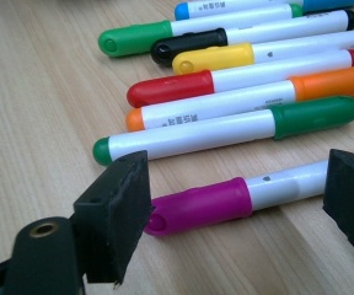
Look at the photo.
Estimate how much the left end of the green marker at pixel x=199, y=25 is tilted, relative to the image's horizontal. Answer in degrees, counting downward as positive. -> 9
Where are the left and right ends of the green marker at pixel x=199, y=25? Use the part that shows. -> x=98, y=42 and x=301, y=10
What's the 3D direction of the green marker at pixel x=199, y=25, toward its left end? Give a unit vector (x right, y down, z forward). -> x=-0.98, y=0.19, z=0.05
